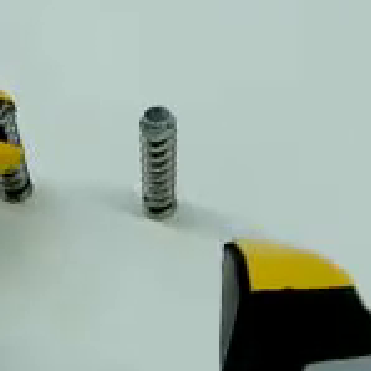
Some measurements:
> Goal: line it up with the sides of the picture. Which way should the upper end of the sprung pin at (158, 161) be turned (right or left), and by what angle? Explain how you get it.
Ends: upper (156, 105); lower (159, 218)
Result: turn it right by 2°
